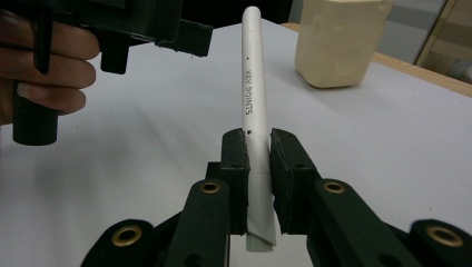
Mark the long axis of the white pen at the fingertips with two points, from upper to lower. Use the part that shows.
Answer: (249, 7) and (263, 250)
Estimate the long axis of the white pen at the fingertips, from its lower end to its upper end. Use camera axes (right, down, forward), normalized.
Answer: x=0.00, y=-0.86, z=0.52
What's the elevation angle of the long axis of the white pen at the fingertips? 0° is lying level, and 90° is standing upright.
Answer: 19 degrees
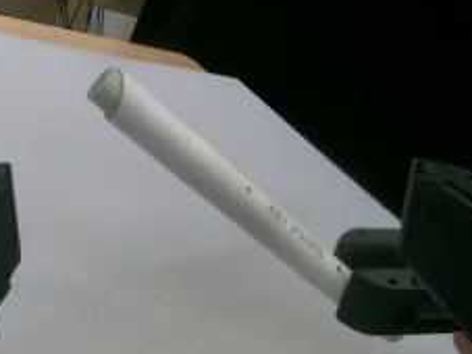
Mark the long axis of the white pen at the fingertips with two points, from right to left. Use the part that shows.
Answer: (348, 291) and (96, 79)
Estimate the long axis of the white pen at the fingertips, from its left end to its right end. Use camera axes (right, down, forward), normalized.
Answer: x=0.65, y=0.57, z=0.51
